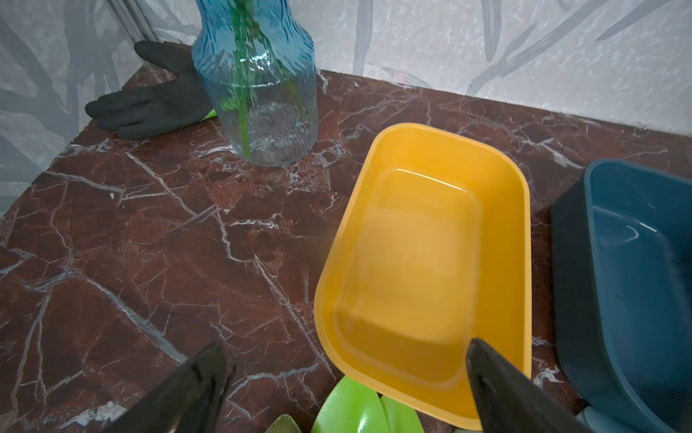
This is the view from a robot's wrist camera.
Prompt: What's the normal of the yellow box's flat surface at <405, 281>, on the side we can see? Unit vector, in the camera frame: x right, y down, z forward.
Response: [0.05, -0.47, -0.88]

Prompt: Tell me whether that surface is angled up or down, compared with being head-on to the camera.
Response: Up.

